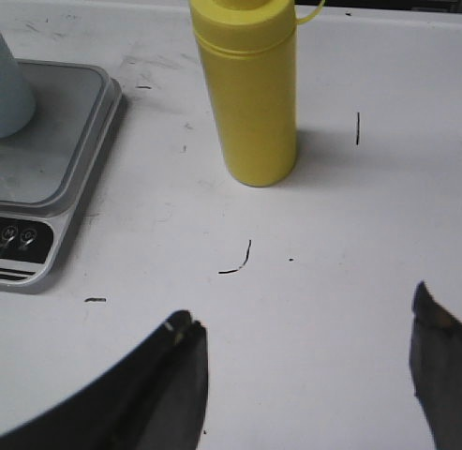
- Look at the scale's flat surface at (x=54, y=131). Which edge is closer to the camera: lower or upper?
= lower
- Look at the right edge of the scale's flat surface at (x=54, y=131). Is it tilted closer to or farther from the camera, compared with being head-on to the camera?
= closer
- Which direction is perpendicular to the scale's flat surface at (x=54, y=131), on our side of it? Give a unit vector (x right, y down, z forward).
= [-0.10, -0.45, -0.89]
